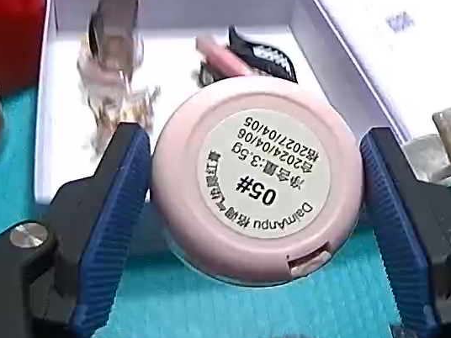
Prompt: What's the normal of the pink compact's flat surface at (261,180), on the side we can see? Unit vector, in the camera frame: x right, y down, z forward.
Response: x=0.13, y=-0.28, z=-0.95

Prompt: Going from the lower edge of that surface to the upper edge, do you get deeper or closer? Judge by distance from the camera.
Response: deeper

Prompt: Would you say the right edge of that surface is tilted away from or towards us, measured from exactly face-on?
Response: away

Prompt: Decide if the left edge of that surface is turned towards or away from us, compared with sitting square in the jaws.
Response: towards

